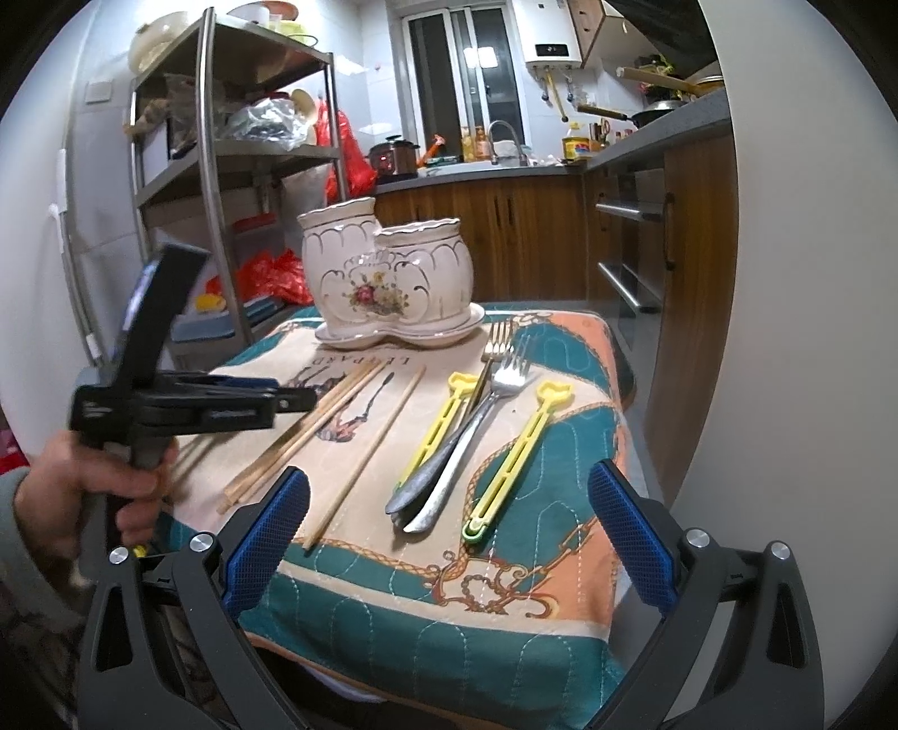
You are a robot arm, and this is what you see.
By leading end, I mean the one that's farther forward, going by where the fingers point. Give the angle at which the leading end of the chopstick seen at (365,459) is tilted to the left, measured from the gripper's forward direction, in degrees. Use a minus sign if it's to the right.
-15
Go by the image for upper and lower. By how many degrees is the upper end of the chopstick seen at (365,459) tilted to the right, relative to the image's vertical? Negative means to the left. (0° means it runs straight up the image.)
33
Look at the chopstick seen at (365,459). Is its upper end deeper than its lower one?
Yep
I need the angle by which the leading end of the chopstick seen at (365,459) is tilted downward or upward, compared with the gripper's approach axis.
Up by 14 degrees
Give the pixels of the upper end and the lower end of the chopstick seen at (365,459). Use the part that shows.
(425,366) and (307,551)
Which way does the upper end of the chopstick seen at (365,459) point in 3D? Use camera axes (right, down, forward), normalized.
(0.25, -0.46, 0.86)
